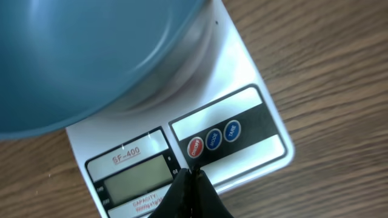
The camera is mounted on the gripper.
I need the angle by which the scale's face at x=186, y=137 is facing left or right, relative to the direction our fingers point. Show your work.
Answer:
Normal (right, down, forward): (-0.10, 0.00, -0.99)
Fingers: (0.01, -0.44, 0.90)
Result: Left by 6°.
